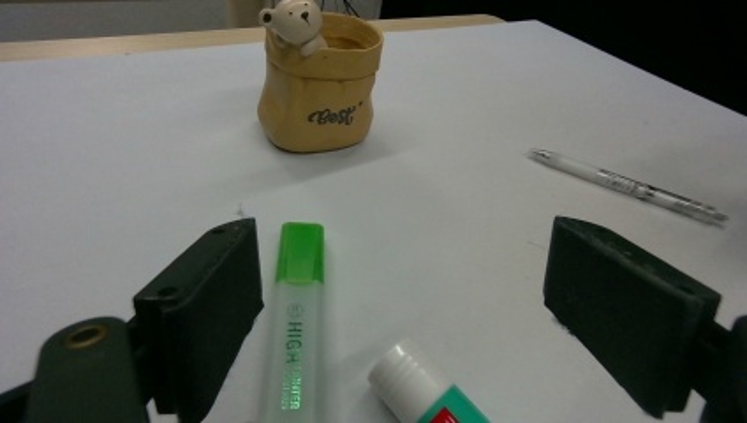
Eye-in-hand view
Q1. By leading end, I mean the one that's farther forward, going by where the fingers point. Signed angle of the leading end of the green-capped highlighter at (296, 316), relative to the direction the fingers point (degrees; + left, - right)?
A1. 4

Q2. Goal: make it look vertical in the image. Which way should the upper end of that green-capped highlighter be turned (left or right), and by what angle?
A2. turn it left by 5 degrees

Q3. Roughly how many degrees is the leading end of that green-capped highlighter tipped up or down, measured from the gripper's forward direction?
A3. up by 29 degrees

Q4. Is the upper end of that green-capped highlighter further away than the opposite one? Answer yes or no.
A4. yes

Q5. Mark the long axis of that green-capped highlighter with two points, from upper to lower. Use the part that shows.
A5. (303, 223) and (287, 422)

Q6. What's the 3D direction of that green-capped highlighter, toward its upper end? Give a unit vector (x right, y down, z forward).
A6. (-0.06, -0.72, 0.69)

